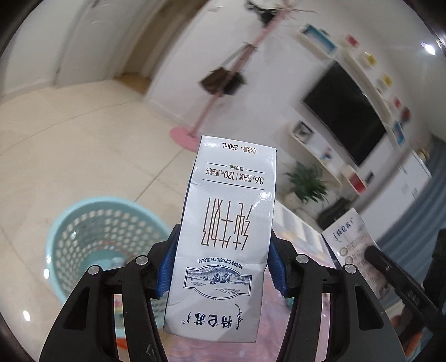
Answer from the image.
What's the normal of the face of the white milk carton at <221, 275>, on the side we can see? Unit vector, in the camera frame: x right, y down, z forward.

x=0.05, y=-0.44, z=-0.90

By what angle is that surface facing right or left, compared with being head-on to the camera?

right by 3 degrees

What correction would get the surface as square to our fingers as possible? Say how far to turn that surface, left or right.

turn it left by 3 degrees

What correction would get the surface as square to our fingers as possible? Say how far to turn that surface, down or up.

turn it down by 40 degrees

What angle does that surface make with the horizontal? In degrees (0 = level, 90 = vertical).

41 degrees

